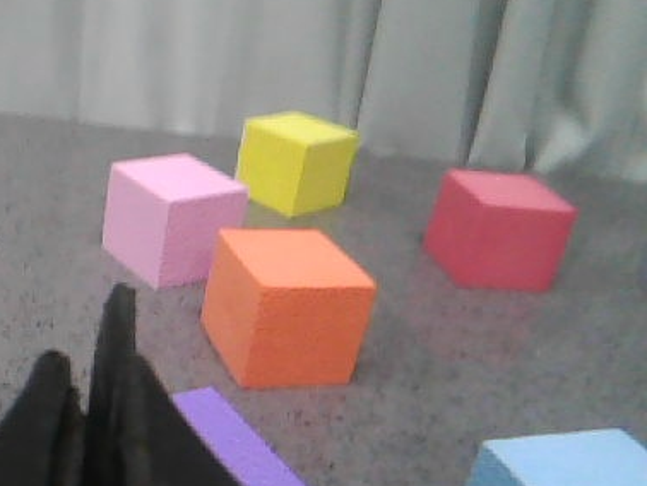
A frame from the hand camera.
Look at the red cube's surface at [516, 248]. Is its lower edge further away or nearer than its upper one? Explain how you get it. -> Normal (right, down, forward): [0.25, 0.45, -0.86]
Result: Further away.
